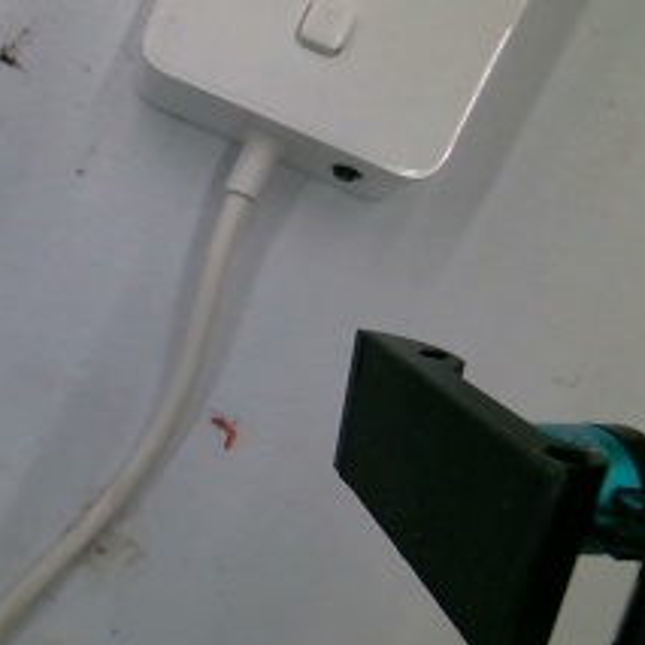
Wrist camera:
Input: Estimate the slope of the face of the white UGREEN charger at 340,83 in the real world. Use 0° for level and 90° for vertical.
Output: 1 degree
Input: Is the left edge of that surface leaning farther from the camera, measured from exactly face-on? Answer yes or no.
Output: no
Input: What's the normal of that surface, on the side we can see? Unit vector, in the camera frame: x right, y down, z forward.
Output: (0.28, 0.01, -0.96)
